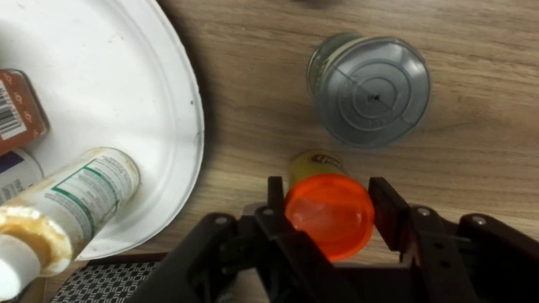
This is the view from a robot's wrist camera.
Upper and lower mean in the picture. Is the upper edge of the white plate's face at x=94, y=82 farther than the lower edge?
No.
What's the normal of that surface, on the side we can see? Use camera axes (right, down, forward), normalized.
[-0.06, 0.39, -0.92]
